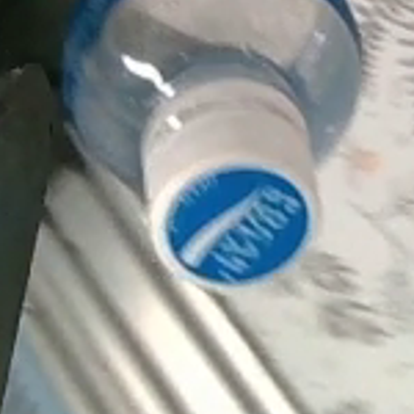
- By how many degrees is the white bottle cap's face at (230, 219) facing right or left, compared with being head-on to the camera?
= Right by 5°.
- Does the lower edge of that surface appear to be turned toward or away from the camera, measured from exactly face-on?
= Away.
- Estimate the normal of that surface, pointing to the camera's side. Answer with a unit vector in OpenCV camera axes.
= [0.06, 0.54, -0.84]
